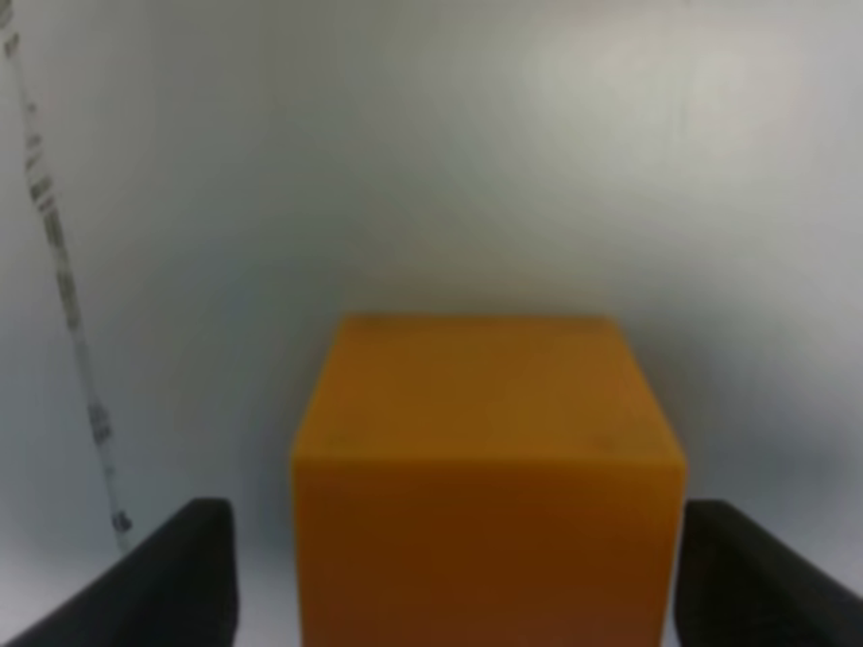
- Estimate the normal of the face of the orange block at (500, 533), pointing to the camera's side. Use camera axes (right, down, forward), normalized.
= [0.01, 0.32, -0.95]
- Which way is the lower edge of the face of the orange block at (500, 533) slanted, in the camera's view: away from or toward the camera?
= Away.
